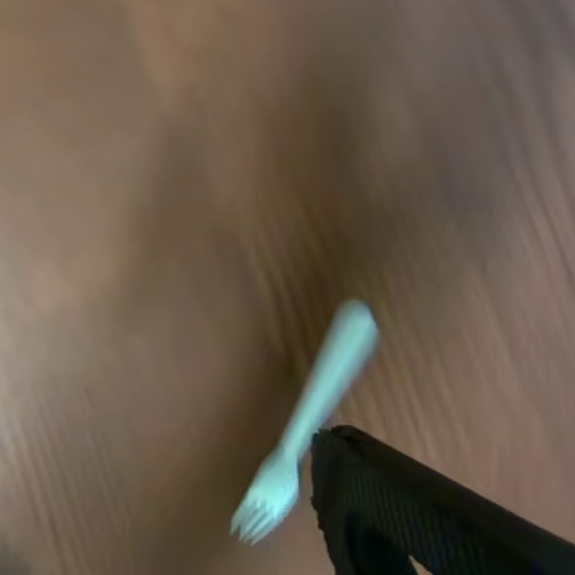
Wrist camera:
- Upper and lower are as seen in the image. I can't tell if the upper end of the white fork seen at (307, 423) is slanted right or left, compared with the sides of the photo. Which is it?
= right
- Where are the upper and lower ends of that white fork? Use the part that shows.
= (365, 304) and (247, 543)
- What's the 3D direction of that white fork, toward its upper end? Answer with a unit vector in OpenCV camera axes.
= (0.42, -0.89, 0.19)
